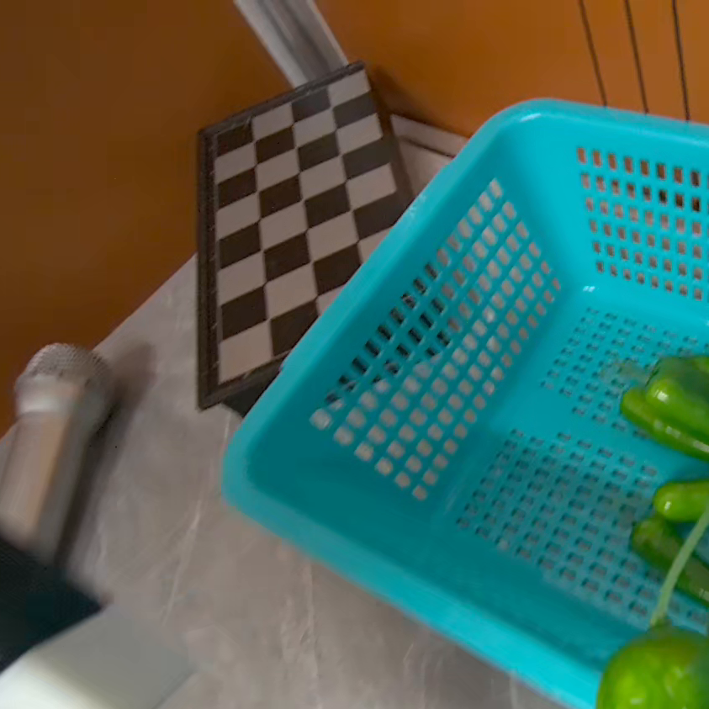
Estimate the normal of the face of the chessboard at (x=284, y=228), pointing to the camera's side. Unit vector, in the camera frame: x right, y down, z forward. x=-0.54, y=-0.59, z=-0.60
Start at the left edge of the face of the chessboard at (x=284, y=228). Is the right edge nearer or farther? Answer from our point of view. Nearer
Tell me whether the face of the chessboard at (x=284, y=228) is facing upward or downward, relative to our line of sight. Up
